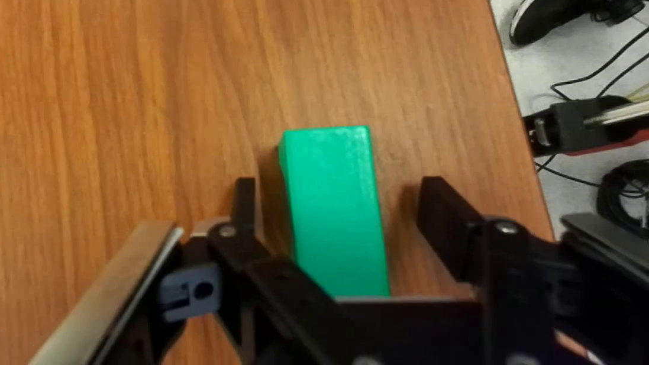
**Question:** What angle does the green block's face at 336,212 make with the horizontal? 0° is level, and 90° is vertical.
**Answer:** 3 degrees

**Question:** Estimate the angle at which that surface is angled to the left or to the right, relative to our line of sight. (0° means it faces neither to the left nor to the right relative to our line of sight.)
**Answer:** To the right by 8 degrees

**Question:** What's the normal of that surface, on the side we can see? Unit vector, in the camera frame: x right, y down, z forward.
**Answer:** [0.12, -0.05, -0.99]

